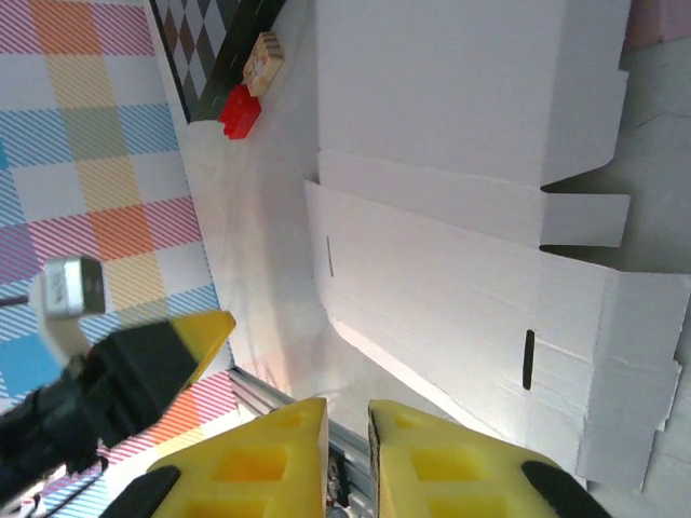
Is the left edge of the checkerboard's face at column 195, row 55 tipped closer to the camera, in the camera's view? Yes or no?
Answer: no
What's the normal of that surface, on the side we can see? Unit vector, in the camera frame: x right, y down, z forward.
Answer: (-0.81, 0.25, -0.54)
